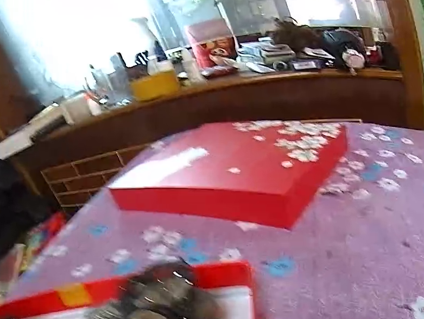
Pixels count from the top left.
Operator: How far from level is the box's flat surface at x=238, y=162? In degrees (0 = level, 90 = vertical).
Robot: 2 degrees
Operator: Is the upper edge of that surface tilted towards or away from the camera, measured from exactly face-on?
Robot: Away from the camera
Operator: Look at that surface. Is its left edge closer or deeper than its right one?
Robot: Deeper
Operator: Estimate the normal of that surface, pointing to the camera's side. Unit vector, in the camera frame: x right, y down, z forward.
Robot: x=-0.26, y=-0.91, z=-0.33
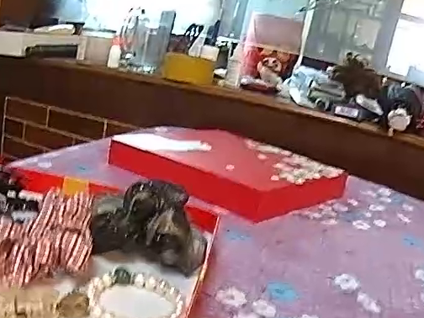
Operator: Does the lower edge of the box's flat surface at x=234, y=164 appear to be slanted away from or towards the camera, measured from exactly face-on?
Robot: Towards the camera
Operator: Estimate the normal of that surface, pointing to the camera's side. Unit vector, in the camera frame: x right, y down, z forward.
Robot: x=0.18, y=-0.95, z=-0.24
